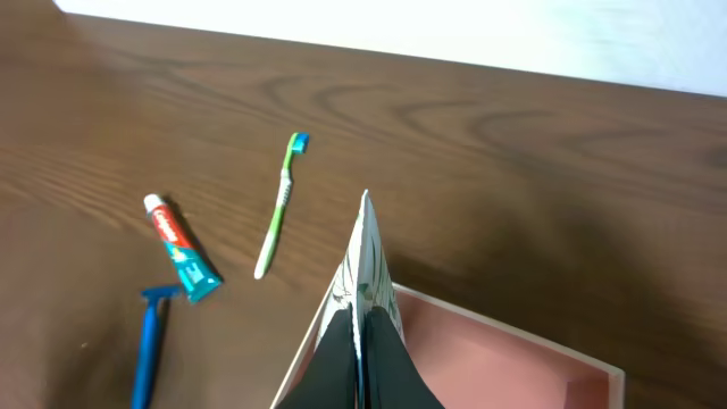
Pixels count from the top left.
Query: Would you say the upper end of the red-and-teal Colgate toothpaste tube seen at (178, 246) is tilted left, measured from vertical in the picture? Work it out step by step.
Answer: Ends: upper (148, 195); lower (206, 295)
Result: yes
